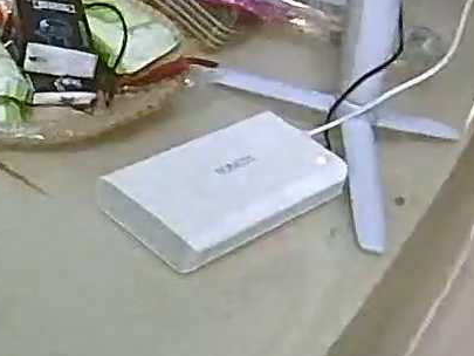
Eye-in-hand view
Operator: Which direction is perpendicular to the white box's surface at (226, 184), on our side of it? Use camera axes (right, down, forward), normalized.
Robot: [0.21, -0.82, -0.54]
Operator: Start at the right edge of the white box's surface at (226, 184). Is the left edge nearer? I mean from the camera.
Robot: Yes
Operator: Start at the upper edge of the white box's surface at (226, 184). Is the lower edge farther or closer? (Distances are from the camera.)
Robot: Closer
